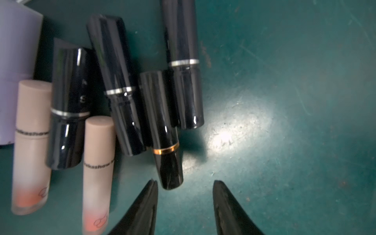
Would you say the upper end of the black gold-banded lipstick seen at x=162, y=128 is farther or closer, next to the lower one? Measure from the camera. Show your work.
Ends: upper x=152, y=71; lower x=173, y=188
Axis, lower to upper (right, down, forward): [-0.14, -0.96, -0.24]
Result: closer
